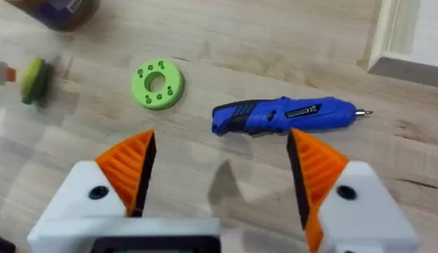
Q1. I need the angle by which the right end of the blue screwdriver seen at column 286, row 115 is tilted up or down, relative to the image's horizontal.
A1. Up by 2°.

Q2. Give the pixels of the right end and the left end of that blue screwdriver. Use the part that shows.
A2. column 372, row 112 and column 211, row 118

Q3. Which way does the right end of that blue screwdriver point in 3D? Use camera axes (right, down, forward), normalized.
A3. [0.98, -0.03, -0.19]

